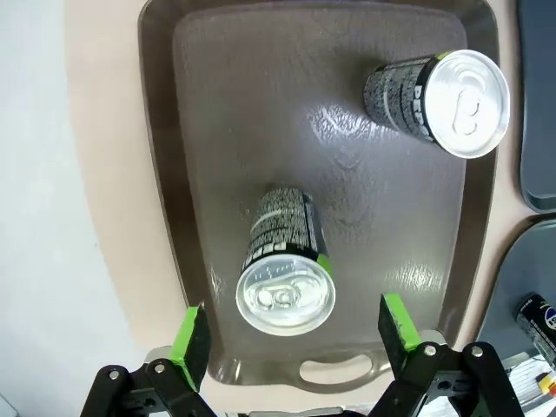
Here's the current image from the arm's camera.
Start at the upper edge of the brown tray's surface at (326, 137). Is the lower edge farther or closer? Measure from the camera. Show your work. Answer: Normal (right, down, forward): (0.00, 0.36, -0.93)
Result: farther
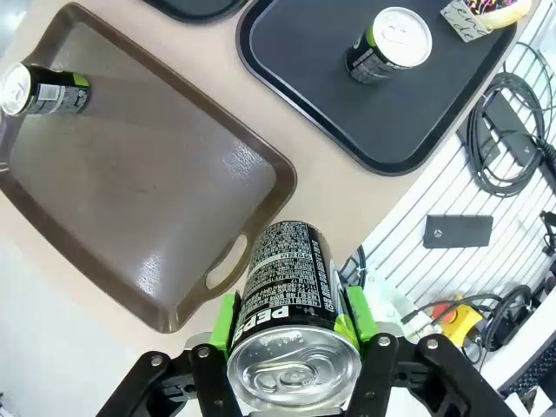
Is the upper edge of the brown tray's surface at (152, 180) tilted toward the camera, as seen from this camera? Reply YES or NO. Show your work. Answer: Normal (right, down, forward): (-0.01, 0.26, -0.97)
Result: YES
